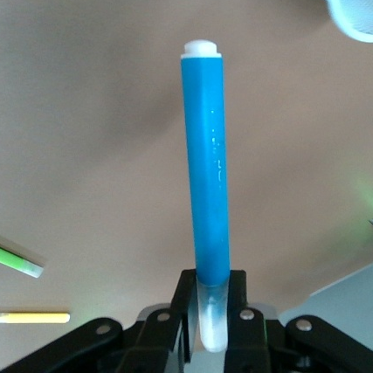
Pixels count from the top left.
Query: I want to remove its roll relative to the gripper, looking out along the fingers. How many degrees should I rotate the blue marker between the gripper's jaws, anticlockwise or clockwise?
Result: 0 deg
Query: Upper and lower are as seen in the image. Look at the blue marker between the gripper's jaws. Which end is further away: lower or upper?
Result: The lower end
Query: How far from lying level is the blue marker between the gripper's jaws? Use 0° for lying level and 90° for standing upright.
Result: 29 deg
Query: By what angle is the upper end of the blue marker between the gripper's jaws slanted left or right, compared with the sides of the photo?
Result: 3 deg left
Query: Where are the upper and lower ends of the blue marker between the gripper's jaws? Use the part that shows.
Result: 201,40 and 215,351
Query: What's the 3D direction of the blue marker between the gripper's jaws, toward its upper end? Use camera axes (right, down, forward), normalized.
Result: (-0.06, -0.93, -0.36)
